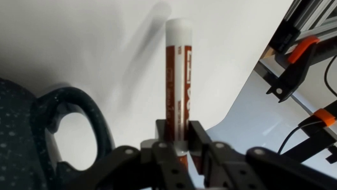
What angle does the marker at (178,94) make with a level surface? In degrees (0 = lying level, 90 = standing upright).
41°

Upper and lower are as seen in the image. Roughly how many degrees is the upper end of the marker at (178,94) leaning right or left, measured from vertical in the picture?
0°

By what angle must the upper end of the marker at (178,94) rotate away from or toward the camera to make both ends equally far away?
Turn it away from the camera by 7°

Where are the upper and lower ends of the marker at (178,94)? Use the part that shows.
(178,18) and (178,167)

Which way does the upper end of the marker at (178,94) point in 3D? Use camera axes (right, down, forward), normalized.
x=-0.01, y=-0.99, z=-0.11

